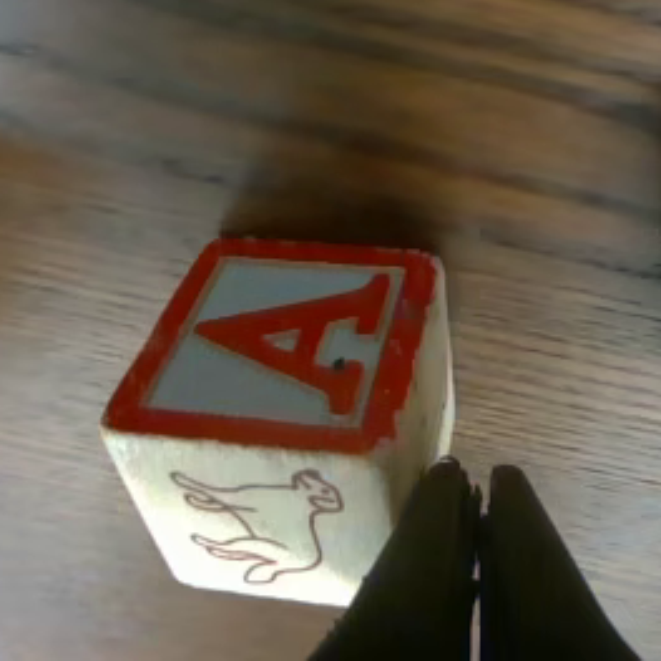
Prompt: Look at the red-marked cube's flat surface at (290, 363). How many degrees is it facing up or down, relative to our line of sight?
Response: 35° up

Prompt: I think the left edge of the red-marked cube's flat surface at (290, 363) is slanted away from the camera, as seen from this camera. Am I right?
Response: Yes

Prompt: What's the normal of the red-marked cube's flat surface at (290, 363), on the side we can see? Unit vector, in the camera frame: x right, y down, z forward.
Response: [-0.19, -0.59, -0.78]

